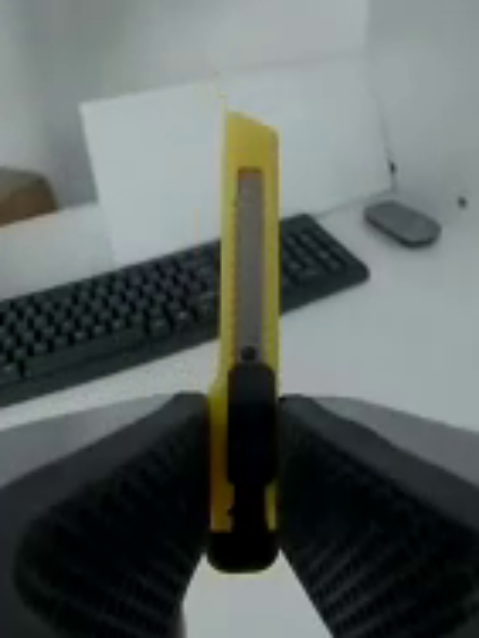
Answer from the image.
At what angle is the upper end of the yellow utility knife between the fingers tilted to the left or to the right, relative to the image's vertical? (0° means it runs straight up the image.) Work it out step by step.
Ends: upper (x=251, y=113); lower (x=242, y=572)
Result: to the right by 1°
